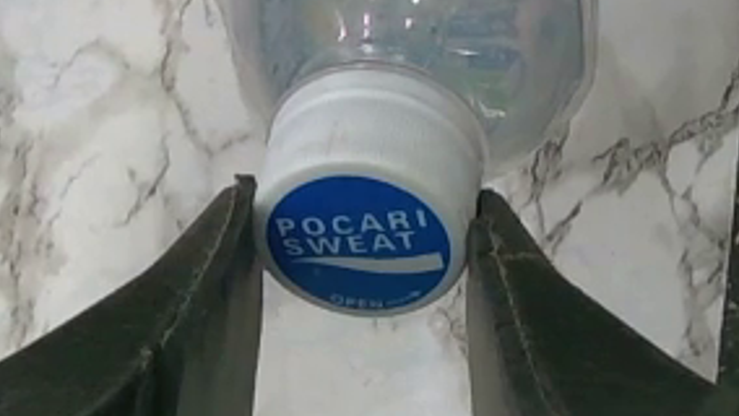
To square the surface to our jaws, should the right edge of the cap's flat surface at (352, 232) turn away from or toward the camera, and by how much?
turn it away from the camera by 7 degrees
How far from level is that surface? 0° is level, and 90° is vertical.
54 degrees
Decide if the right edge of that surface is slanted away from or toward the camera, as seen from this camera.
toward
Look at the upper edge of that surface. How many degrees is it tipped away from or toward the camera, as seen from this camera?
toward by 43 degrees
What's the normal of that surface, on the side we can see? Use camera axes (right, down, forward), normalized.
(-0.16, 0.65, -0.74)
